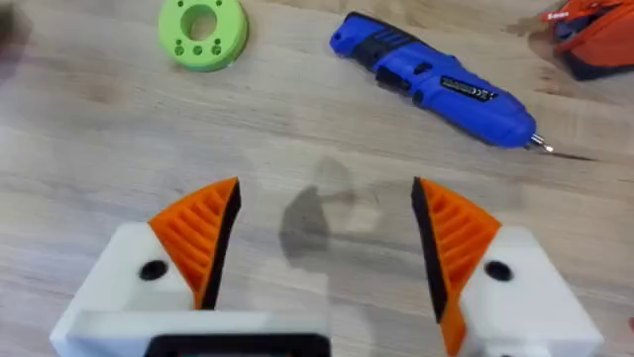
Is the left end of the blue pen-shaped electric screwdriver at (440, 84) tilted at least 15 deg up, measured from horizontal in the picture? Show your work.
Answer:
Ends: left (338, 24); right (551, 150)
Result: yes
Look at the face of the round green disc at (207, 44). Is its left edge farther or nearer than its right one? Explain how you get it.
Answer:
Normal (right, down, forward): (-0.10, -0.04, -0.99)
Result: farther
